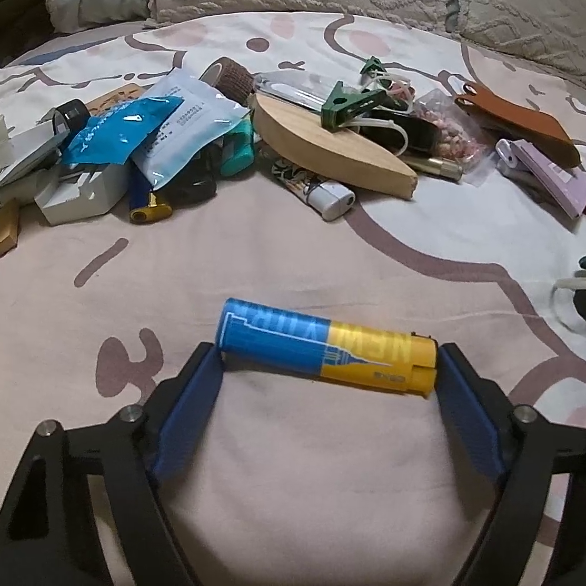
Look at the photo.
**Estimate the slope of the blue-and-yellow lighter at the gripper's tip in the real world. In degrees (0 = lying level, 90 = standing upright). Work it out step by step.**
Ends: right column 436, row 372; left column 219, row 321
Axis, left to right (right, down, forward): [0.96, 0.24, -0.12]
Up: [0.01, -0.53, -0.85]
Result: 1 degree

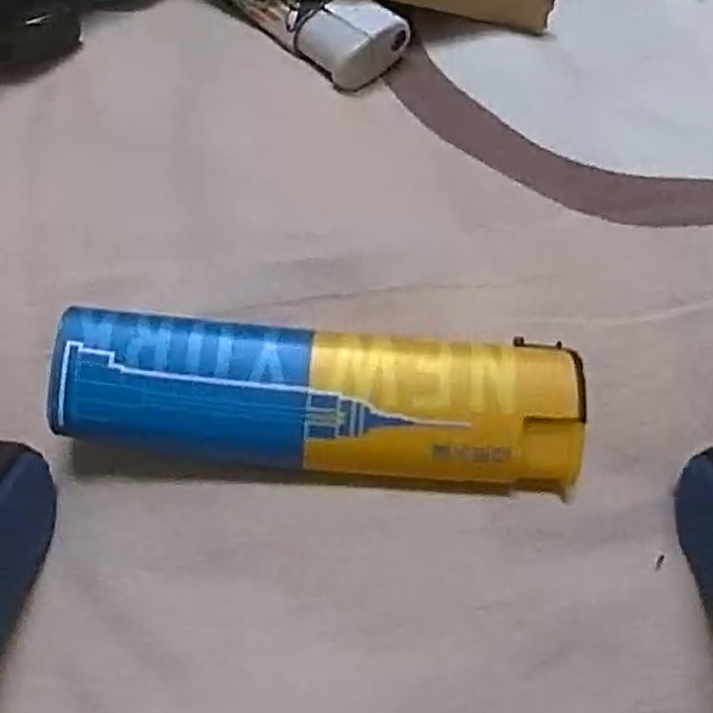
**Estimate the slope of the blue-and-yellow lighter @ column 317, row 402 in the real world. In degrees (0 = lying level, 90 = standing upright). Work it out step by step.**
Ends: right column 585, row 427; left column 51, row 363
Axis, left to right (right, down, forward): [0.99, 0.11, 0.05]
Up: [0.06, -0.44, -0.90]
Result: 2 degrees

